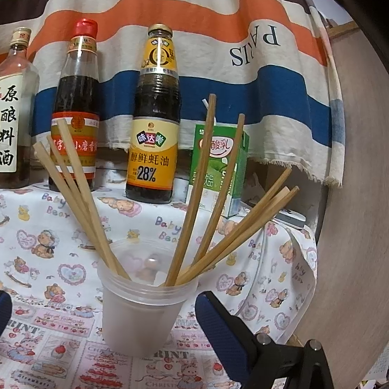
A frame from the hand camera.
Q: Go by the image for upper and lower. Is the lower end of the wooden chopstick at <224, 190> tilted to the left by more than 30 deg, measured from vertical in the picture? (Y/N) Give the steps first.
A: Ends: lower <196, 264>; upper <243, 113>
Result: N
